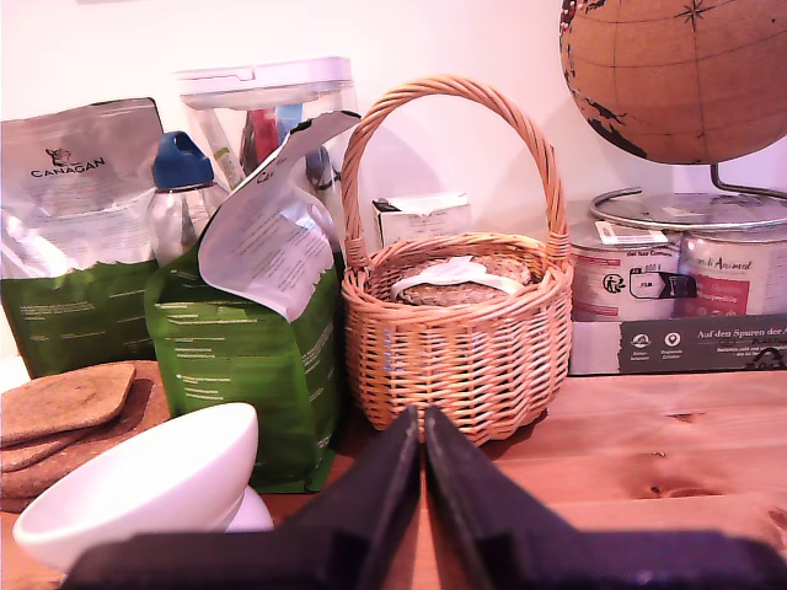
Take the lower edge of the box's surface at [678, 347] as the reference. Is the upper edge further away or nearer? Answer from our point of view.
nearer
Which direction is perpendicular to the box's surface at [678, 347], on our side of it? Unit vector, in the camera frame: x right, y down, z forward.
[-0.12, 0.31, -0.94]
